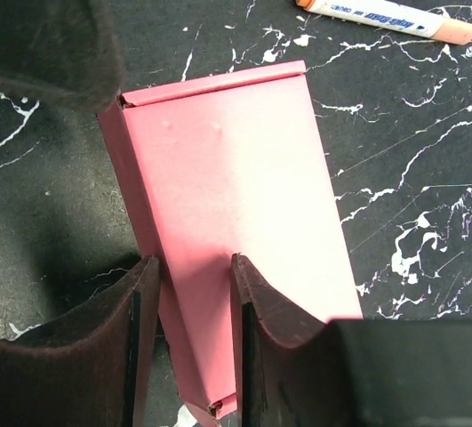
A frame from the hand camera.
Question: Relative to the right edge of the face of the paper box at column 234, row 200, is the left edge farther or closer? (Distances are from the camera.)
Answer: Closer

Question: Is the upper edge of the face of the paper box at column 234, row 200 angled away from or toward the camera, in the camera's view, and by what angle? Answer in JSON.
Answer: {"direction": "away", "degrees": 3}

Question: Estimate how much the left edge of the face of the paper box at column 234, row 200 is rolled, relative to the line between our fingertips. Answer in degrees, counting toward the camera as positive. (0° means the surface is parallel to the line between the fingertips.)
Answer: 20

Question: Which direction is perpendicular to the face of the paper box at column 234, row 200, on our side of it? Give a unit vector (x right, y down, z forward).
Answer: [0.40, -0.01, -0.92]

